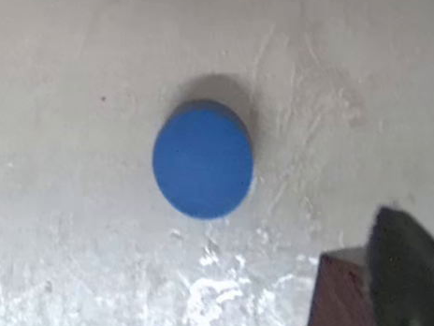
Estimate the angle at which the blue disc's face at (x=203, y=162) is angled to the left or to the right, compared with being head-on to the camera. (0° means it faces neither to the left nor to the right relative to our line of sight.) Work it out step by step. Normal (right, down, forward): [-0.07, 0.22, -0.97]
Result: To the left by 5 deg
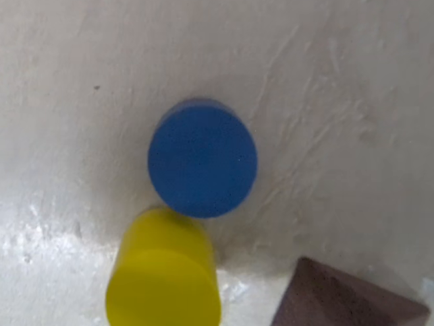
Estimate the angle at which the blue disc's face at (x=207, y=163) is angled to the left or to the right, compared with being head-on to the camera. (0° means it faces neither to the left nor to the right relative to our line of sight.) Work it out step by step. Normal (right, down, forward): [0.04, 0.23, -0.97]
Result: To the right by 1 deg
